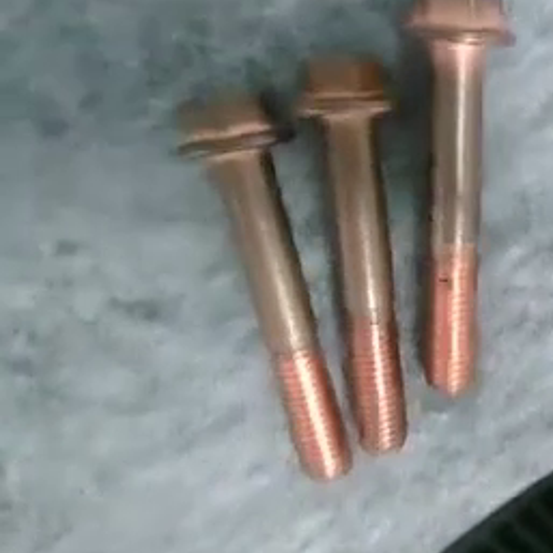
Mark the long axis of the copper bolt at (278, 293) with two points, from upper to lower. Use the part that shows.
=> (220, 98) and (333, 478)
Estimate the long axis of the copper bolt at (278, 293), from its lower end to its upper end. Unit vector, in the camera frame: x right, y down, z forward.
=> (-0.25, -0.95, -0.17)
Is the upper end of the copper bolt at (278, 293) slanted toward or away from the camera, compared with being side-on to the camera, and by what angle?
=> 11 degrees toward the camera
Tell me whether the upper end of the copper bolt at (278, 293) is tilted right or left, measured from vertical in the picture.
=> left
